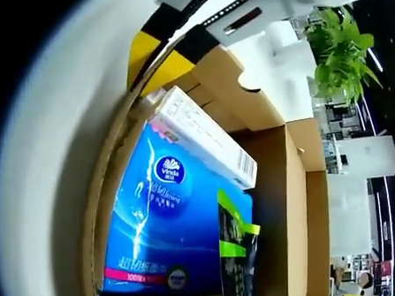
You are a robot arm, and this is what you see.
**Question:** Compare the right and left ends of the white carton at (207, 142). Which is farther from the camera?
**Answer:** Right.

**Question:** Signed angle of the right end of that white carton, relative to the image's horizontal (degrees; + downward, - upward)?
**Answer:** 40

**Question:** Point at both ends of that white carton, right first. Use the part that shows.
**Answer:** (257, 183) and (159, 102)

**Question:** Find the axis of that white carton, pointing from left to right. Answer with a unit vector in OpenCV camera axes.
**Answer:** x=0.71, y=0.54, z=0.45

